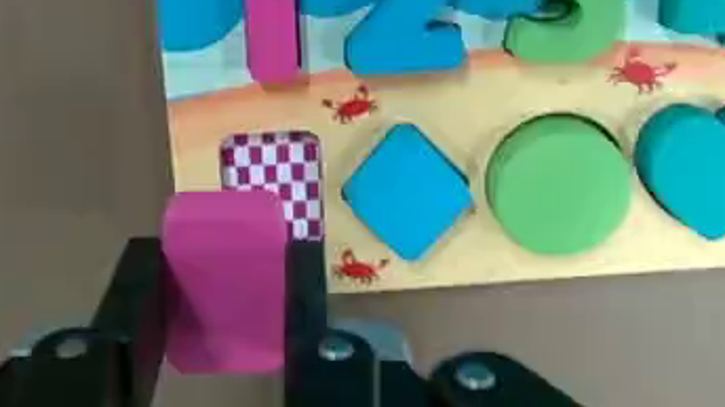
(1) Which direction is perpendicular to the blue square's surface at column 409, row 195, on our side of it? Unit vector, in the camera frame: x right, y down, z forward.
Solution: [0.12, 0.35, -0.93]
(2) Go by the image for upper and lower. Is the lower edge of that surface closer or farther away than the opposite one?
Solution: Farther away.
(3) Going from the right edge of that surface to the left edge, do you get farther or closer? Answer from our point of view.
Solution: Closer.
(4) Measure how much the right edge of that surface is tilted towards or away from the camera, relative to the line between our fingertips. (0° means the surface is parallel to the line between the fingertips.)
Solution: 2 deg away.
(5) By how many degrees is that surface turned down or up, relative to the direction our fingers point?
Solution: 1 deg down.
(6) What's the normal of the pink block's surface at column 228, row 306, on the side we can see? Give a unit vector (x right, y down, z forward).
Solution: [0.14, 0.43, -0.89]
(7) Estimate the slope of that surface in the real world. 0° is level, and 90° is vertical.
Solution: 2 deg.
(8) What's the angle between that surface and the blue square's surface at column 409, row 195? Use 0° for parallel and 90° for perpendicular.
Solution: 5 deg.
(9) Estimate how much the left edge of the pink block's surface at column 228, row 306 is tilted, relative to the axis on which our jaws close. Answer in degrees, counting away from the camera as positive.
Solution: -3
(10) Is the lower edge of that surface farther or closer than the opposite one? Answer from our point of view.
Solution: Farther.
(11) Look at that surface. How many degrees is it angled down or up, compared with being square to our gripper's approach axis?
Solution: 6 deg down.
